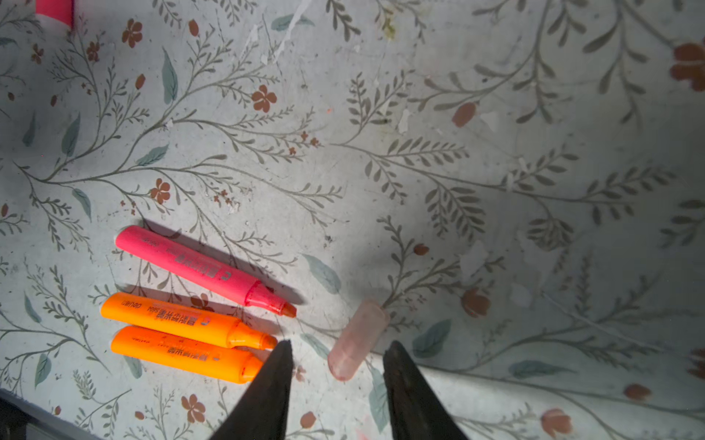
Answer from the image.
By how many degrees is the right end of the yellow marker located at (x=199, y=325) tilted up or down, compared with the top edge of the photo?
14 degrees down
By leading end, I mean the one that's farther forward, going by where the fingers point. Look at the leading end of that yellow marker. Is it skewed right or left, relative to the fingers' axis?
Left
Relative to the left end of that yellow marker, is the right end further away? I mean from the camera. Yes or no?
No
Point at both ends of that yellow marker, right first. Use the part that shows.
(x=276, y=344) and (x=105, y=301)
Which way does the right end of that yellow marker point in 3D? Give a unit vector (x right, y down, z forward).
(0.98, 0.10, -0.18)
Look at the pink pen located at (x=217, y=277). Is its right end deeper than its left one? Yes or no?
No
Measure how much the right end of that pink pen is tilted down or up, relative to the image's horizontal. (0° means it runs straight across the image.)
24 degrees down
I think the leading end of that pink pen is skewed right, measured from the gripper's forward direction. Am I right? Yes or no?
No
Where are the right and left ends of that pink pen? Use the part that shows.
(x=296, y=313) and (x=118, y=233)
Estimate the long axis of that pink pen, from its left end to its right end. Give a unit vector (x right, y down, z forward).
(0.94, 0.30, -0.15)
